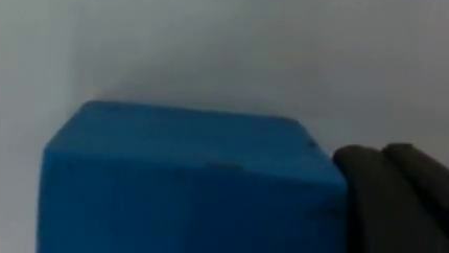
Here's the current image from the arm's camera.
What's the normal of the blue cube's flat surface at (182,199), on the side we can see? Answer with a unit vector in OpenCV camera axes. [0.02, 0.14, -0.99]
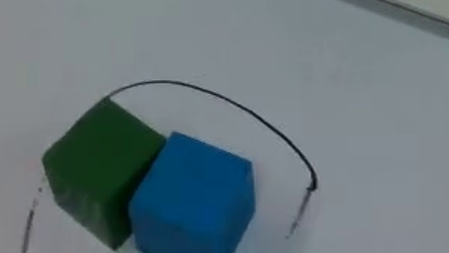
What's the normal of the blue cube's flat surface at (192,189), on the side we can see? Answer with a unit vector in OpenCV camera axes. [-0.03, -0.56, -0.83]
